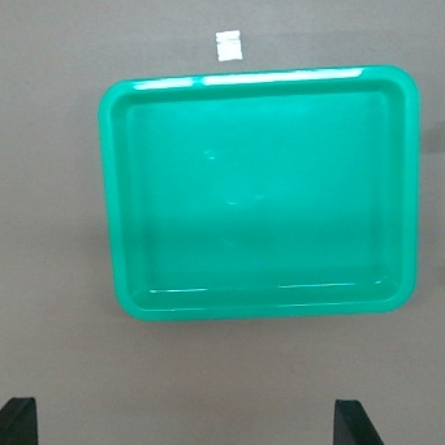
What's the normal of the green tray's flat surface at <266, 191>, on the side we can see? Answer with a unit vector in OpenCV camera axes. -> x=-0.04, y=0.24, z=-0.97
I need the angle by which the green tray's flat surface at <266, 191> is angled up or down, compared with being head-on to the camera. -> 10 degrees down
